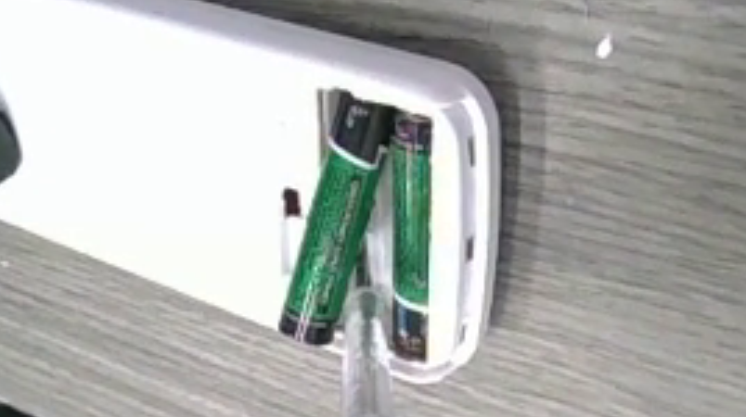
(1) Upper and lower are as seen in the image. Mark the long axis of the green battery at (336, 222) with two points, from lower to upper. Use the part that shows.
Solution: (304, 342) and (369, 100)
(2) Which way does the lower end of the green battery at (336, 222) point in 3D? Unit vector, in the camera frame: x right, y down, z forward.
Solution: x=-0.26, y=0.96, z=0.13
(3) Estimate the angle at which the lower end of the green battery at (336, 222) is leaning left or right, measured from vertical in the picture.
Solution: 15 degrees left
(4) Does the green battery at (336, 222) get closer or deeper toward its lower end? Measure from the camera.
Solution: Deeper
